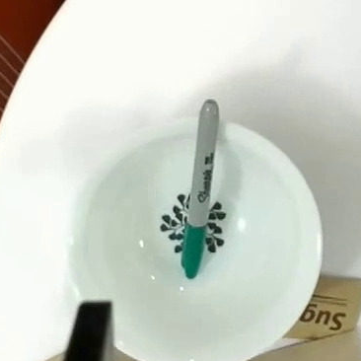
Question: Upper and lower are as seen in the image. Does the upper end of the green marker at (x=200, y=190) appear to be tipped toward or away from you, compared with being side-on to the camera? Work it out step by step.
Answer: Ends: upper (x=211, y=100); lower (x=189, y=278)
Axis, lower to upper (right, down, forward): x=0.07, y=-0.76, z=-0.65
Result: toward

